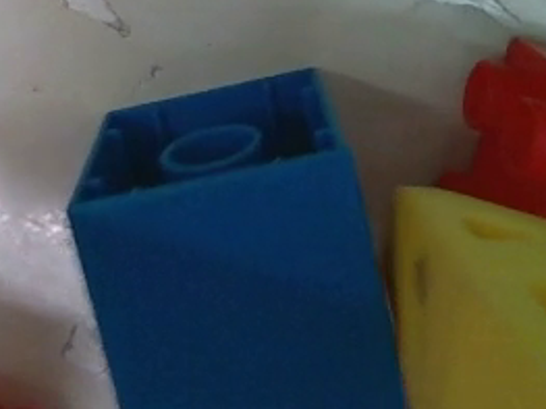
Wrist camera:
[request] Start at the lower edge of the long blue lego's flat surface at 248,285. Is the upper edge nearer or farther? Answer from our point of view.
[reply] nearer
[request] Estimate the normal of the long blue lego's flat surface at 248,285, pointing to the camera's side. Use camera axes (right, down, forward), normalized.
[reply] (0.08, 0.38, -0.92)
